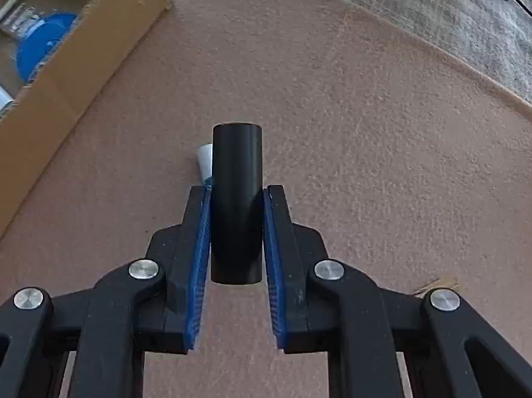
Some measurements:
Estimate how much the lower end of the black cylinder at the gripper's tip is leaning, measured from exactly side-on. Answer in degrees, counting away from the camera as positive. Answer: 3
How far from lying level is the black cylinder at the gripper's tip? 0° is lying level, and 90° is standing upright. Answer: 13°
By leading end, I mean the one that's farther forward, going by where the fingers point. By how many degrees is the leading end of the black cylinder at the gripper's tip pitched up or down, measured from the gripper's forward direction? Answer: 62° up
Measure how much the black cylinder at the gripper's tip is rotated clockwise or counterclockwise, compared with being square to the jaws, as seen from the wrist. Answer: 2° clockwise
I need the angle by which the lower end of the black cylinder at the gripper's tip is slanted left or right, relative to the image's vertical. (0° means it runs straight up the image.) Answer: 1° left
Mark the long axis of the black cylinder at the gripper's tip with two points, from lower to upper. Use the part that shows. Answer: column 234, row 284 and column 238, row 123
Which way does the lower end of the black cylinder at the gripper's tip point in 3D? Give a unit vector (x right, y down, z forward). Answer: (-0.02, 1.00, 0.04)
